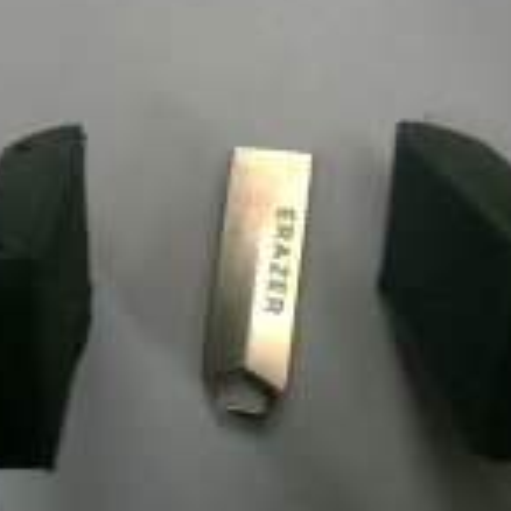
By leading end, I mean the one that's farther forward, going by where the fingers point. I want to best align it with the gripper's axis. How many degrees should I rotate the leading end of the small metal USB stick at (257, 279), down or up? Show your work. Ends: upper (273, 148); lower (241, 414)
Axis, lower to upper (right, down, forward): [0.12, -0.97, 0.21]
Fingers: [-0.09, -0.36, 0.93]
Result: Turn it 57° down.
